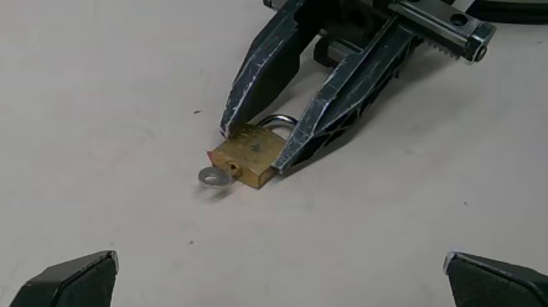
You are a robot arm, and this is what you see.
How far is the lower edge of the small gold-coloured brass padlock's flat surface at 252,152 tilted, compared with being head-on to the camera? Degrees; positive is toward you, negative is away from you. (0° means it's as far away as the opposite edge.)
49

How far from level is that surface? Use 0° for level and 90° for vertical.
6 degrees

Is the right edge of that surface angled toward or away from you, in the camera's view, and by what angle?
7 degrees away

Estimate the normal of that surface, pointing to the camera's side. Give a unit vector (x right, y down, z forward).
x=0.11, y=-0.75, z=-0.66

